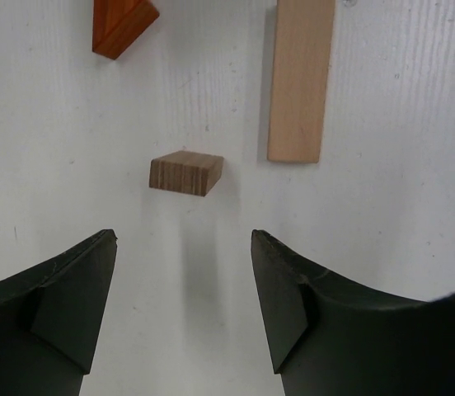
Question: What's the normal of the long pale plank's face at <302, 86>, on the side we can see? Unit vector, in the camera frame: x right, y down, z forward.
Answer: (-0.09, 0.22, -0.97)

